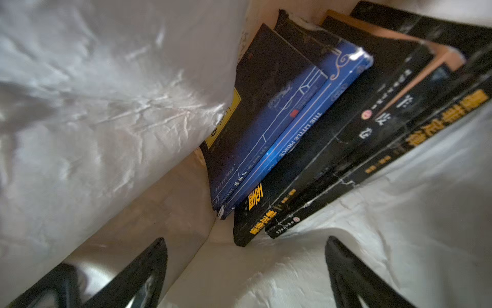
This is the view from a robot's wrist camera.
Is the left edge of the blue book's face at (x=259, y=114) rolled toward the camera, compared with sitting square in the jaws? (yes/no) No
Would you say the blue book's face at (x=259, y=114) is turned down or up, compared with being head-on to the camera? Up
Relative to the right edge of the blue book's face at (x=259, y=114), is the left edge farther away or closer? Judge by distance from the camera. Farther away
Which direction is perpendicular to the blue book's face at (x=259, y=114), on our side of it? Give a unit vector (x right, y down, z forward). x=-0.79, y=-0.23, z=-0.57
